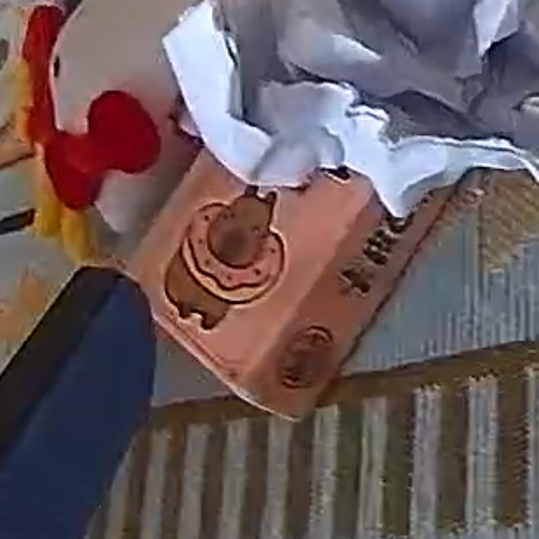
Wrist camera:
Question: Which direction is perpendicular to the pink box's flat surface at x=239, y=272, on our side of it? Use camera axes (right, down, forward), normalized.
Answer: x=-0.63, y=-0.35, z=-0.69

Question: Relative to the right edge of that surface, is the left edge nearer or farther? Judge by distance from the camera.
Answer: Farther.

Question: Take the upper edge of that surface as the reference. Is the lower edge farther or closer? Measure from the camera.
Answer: Closer.

